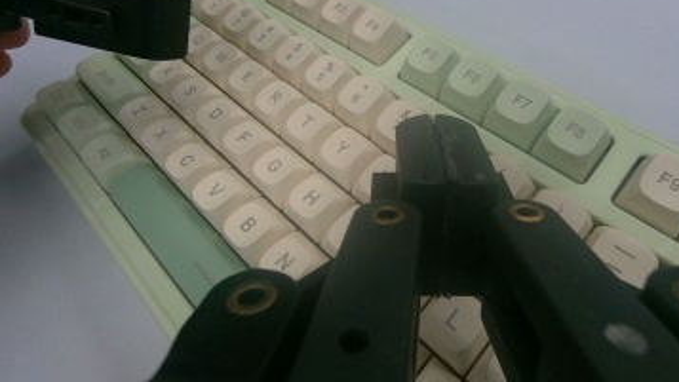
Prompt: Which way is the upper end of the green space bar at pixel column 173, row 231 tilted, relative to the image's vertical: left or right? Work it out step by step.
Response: Ends: upper column 125, row 170; lower column 218, row 289
Result: left

